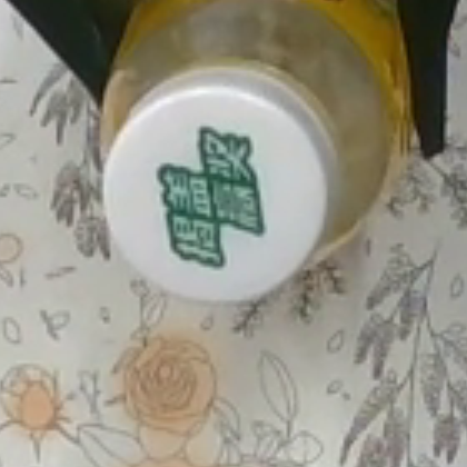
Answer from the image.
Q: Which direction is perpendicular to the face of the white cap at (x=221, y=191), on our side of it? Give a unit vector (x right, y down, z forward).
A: x=-0.15, y=0.26, z=-0.96
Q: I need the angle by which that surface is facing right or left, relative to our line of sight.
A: 9° left
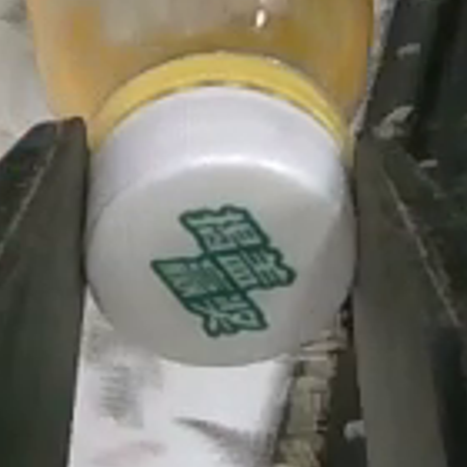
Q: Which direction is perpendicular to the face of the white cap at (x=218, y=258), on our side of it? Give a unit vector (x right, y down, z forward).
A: x=0.07, y=0.54, z=-0.84
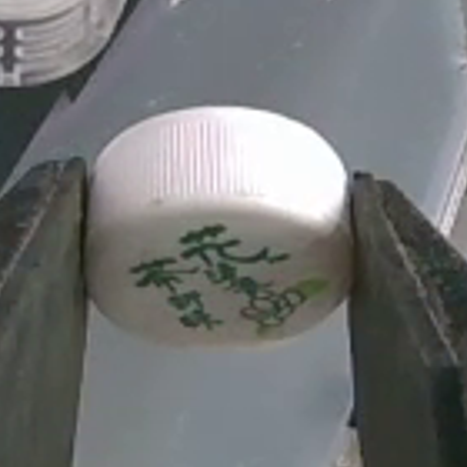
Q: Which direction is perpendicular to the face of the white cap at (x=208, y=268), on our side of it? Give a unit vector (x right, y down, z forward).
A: x=0.01, y=0.77, z=-0.63
